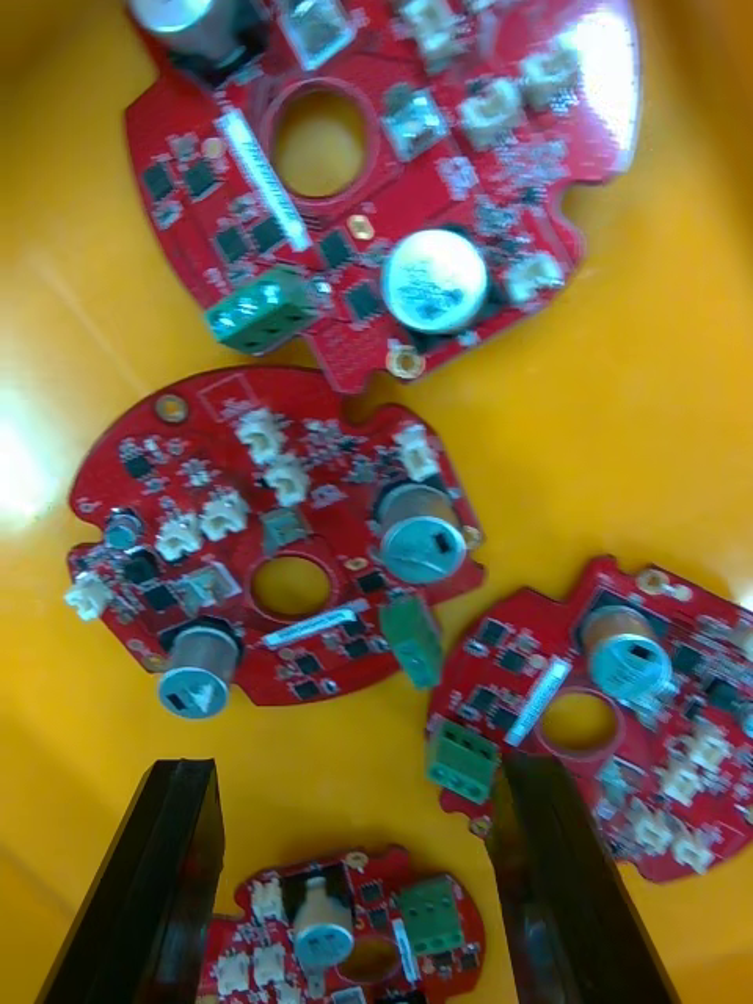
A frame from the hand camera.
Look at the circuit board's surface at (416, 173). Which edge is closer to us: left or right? right
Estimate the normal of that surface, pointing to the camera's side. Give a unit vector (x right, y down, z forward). [-0.22, 0.24, -0.94]
